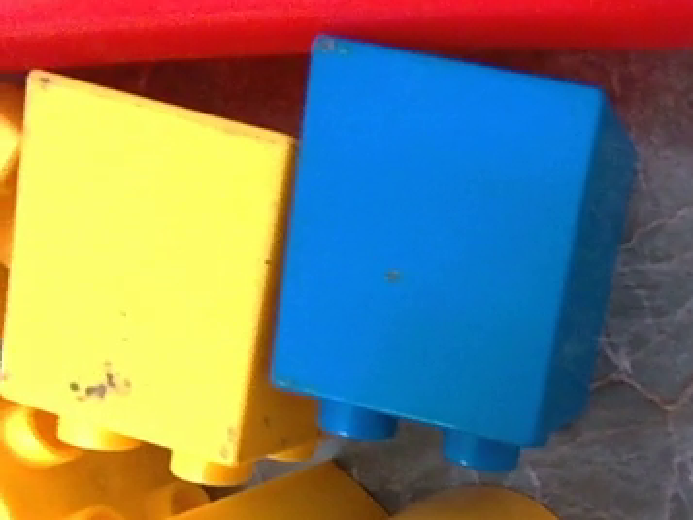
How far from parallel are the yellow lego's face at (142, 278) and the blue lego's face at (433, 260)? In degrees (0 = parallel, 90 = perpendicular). 1°
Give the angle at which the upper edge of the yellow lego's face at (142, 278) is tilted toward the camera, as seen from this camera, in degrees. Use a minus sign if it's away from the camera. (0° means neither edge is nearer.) -1
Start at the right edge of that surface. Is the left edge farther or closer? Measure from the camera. farther
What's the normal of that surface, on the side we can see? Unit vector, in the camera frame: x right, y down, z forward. (-0.46, -0.06, -0.89)
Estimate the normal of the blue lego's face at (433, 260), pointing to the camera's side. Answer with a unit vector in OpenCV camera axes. (-0.48, -0.04, -0.88)
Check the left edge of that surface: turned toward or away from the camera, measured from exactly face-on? away
